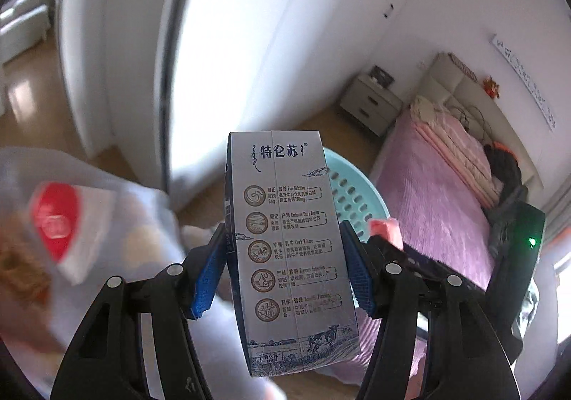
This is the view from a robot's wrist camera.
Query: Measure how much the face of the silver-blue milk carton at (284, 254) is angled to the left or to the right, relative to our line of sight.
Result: 10° right
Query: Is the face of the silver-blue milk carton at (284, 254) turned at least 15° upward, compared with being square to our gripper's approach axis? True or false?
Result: True
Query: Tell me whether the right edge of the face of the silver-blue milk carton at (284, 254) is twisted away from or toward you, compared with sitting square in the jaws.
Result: Away
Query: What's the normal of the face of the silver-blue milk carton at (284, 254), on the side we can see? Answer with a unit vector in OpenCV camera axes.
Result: (0.18, -0.27, -0.95)
